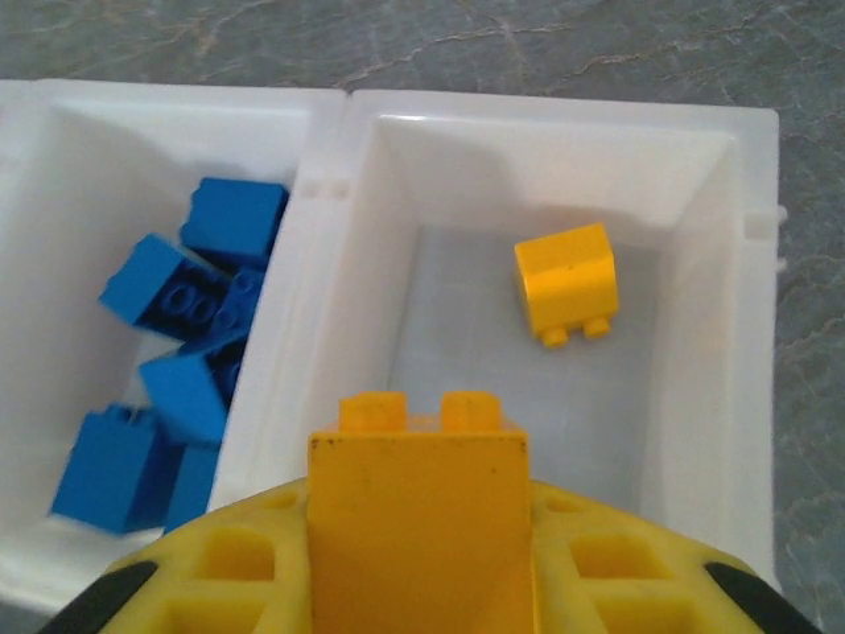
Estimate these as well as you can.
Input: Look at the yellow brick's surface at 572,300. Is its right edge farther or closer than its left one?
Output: farther
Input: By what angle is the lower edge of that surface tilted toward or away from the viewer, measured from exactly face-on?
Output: away by 35 deg
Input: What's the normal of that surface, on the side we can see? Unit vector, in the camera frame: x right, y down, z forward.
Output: [0.12, 0.56, -0.82]
